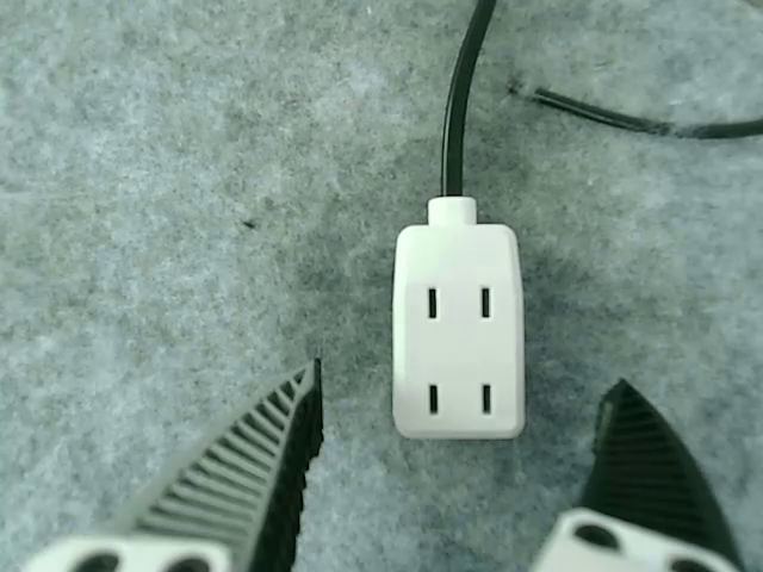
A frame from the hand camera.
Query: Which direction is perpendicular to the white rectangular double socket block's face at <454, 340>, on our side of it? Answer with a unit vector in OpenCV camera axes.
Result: x=-0.10, y=-0.11, z=-0.99
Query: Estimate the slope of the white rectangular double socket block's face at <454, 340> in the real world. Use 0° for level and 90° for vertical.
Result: 7 deg
